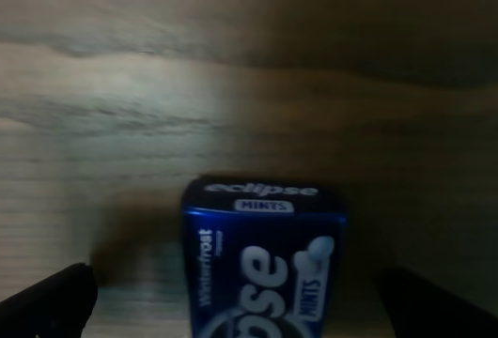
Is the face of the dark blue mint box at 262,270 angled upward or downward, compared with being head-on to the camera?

down

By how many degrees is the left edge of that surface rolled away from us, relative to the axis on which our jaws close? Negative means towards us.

0

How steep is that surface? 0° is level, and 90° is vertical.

2 degrees

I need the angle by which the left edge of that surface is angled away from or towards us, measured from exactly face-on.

3 degrees towards

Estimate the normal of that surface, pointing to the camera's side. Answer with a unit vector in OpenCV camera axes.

[0.00, 0.22, -0.97]

